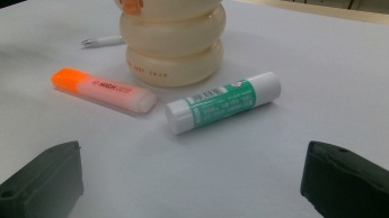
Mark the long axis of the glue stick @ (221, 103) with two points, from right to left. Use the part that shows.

(280, 83) and (168, 121)

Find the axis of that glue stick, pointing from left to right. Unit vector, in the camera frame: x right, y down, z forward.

[0.89, -0.30, 0.34]

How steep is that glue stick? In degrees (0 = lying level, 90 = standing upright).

0°

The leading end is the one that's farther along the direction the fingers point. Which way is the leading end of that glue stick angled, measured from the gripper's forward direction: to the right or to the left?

right

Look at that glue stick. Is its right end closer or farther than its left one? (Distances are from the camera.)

farther

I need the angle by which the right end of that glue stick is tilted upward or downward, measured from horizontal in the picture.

up by 19°

